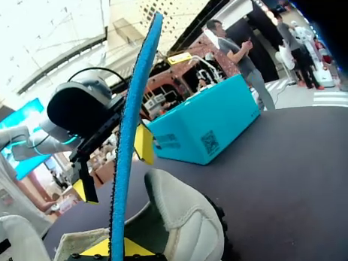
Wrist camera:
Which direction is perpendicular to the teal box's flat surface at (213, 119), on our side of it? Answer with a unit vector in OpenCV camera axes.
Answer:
(0.43, -0.10, -0.90)
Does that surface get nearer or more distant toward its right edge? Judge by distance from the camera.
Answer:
More distant
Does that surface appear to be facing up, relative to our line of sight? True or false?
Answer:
True
